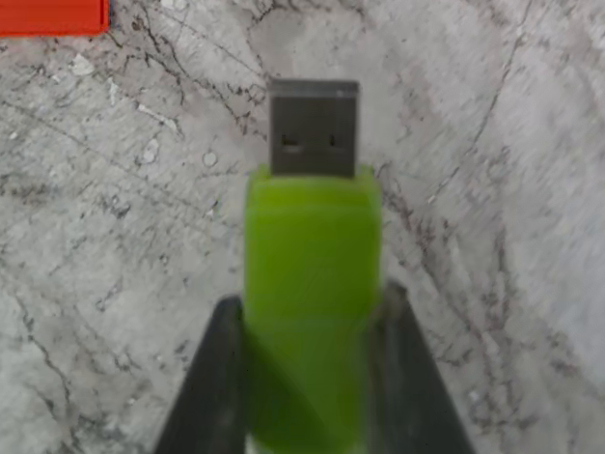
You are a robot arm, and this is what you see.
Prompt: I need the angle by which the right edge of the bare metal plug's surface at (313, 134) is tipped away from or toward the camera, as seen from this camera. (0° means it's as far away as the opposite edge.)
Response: 3° toward the camera

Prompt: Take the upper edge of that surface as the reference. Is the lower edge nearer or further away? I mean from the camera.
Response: Further away

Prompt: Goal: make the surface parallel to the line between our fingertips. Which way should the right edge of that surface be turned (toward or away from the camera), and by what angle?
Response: Turn it 2° away from the camera

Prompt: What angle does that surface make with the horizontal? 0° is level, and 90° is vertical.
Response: 37°

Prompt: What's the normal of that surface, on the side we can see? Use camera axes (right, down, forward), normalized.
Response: x=-0.06, y=0.41, z=-0.91

